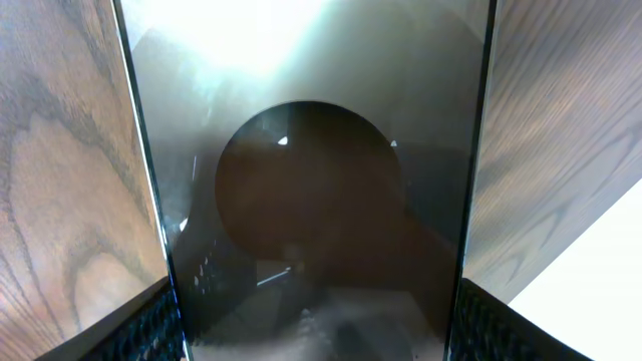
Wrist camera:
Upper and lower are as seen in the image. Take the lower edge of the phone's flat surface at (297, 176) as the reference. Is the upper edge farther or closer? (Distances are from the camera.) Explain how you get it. Normal (right, down, forward): [-0.02, 0.30, -0.95]
Result: closer
